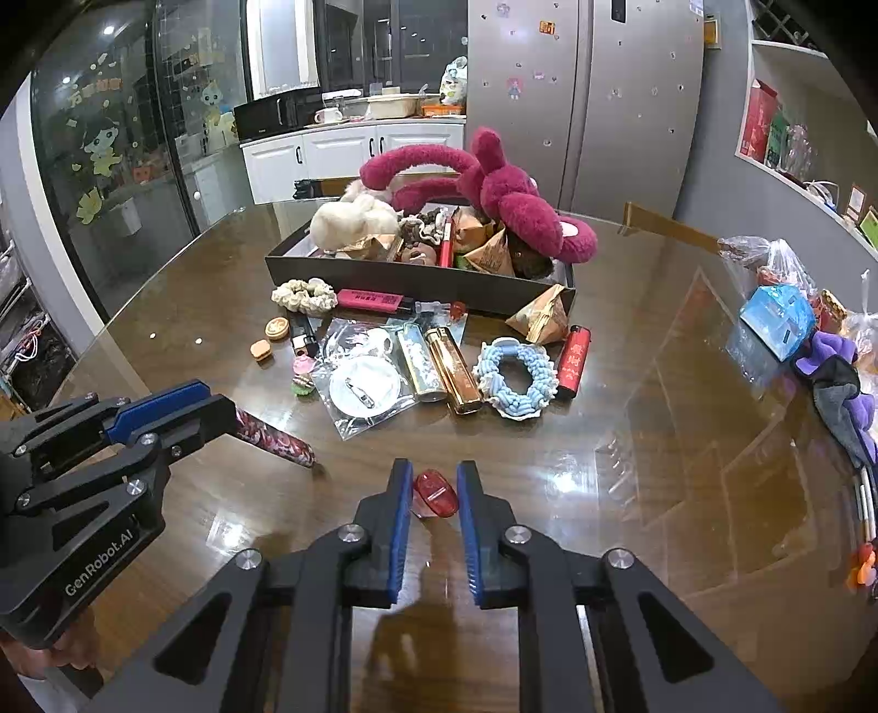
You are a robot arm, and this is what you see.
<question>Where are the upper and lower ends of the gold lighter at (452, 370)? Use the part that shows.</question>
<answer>(435, 327) and (469, 414)</answer>
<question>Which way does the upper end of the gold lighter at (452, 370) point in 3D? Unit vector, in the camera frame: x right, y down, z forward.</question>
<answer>[-0.26, -0.71, 0.65]</answer>
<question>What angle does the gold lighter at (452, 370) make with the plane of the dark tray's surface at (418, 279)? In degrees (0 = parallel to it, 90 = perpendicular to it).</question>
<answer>61 degrees</answer>
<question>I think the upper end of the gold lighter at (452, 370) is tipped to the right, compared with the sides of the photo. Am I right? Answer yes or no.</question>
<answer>No</answer>
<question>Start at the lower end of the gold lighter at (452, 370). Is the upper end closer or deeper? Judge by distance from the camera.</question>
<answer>Deeper</answer>
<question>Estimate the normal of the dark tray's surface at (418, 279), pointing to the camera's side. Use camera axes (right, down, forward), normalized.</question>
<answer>[-0.23, 0.68, -0.70]</answer>
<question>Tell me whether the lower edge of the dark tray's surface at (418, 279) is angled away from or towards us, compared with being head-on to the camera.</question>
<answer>Away</answer>
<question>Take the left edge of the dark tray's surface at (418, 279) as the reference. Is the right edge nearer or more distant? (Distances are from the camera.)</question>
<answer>Nearer</answer>
